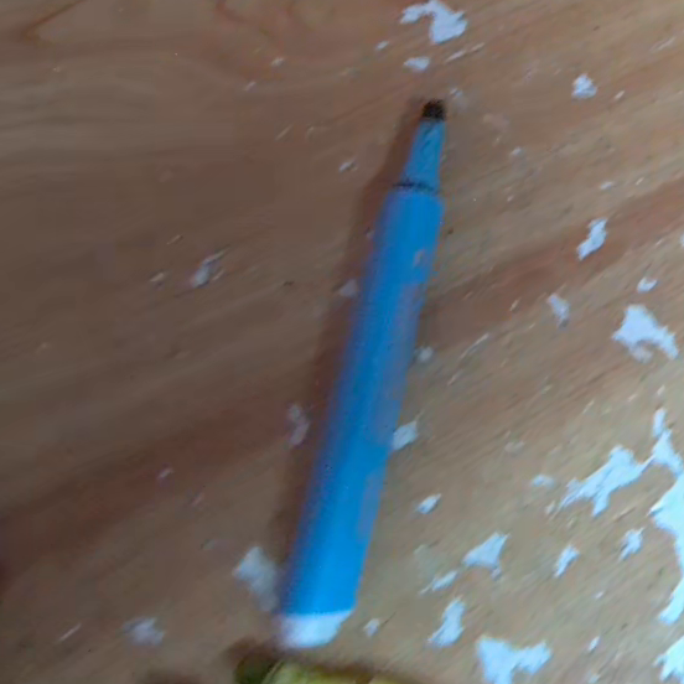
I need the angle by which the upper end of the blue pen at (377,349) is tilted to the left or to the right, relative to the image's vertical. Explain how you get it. Ends: upper (436,101); lower (307,647)
Result: right by 13°
